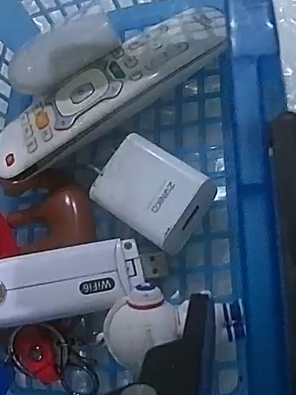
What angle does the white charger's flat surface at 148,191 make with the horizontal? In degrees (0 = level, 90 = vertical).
3 degrees.
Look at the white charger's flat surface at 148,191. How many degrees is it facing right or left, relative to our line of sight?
Left by 20 degrees.
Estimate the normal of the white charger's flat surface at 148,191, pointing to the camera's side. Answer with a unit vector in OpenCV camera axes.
x=-0.33, y=-0.25, z=-0.91
